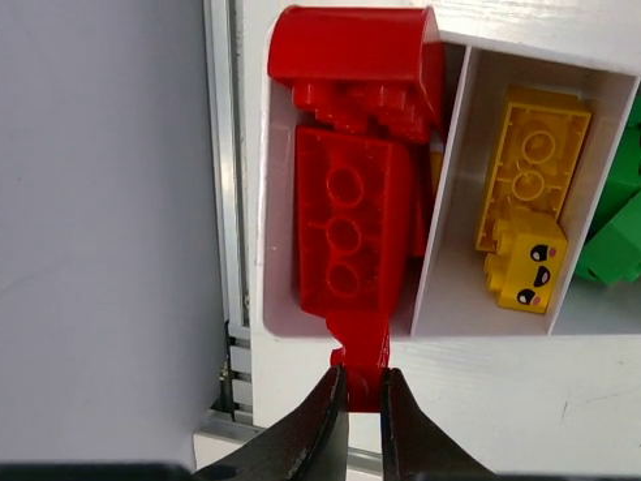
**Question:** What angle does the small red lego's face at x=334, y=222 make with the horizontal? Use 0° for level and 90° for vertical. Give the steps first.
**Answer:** Normal (right, down, forward): x=-0.46, y=0.32, z=-0.83
Up: x=-0.31, y=0.34, z=-0.89
Result: 9°

